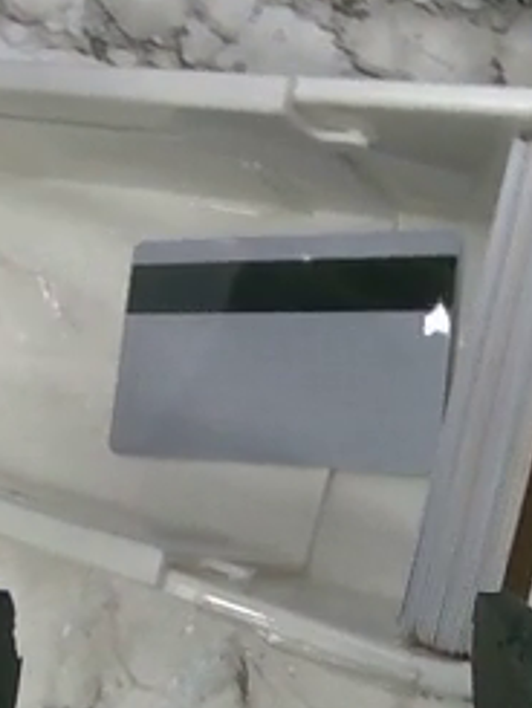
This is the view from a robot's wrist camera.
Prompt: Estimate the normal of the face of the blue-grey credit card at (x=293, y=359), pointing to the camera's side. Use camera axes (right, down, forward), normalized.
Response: x=-0.45, y=-0.20, z=-0.87

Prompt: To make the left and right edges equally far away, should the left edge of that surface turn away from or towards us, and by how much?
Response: turn it 26 degrees towards us

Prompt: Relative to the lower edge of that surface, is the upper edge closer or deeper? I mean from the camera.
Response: deeper

